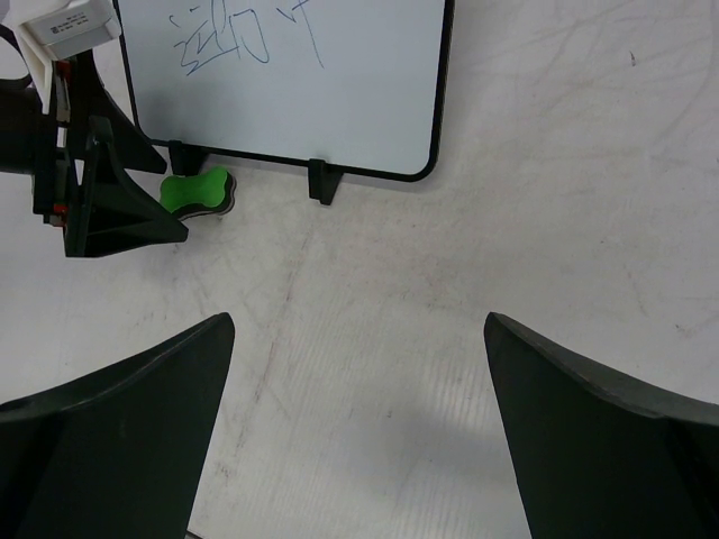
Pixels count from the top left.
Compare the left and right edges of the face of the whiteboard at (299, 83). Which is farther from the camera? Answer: the left edge
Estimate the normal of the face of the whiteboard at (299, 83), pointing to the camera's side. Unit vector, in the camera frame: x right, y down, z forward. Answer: x=-0.43, y=0.36, z=-0.83
